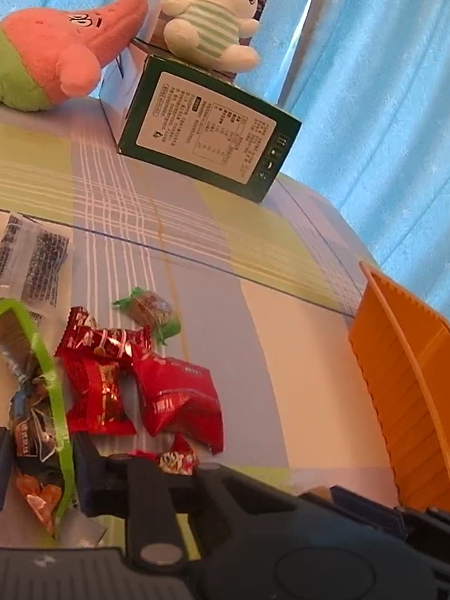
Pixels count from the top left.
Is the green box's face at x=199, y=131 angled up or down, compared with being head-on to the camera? Down.
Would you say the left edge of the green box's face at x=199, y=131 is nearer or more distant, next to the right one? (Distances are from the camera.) Nearer.
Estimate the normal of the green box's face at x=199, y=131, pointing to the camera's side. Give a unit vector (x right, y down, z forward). (0.29, 0.65, -0.70)
